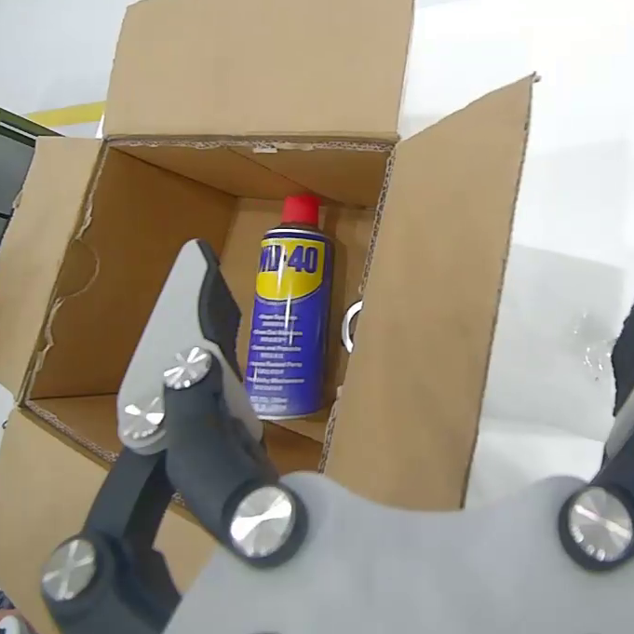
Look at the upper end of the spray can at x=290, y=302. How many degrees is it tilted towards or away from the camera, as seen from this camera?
4° away
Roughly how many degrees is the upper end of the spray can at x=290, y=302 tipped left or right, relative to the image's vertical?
5° right
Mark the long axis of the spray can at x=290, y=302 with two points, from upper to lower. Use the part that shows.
x=299, y=194 and x=282, y=418
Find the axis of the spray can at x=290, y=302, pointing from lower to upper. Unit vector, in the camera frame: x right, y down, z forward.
(0.04, -1.00, 0.04)
